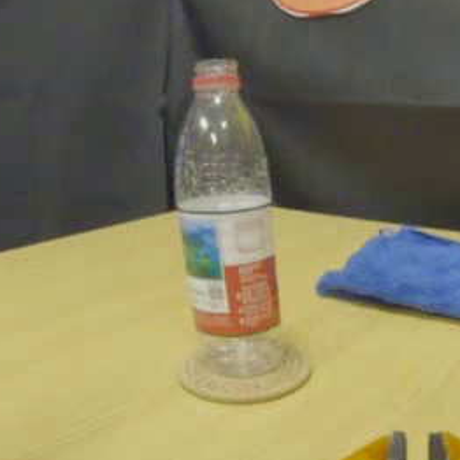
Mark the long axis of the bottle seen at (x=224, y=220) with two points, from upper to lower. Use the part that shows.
(x=218, y=59) and (x=245, y=379)
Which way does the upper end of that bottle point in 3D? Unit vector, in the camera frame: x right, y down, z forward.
[-0.08, -0.99, -0.09]
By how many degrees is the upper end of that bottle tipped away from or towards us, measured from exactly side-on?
4° towards us
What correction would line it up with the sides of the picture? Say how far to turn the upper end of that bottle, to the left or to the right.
Turn it 5° to the right
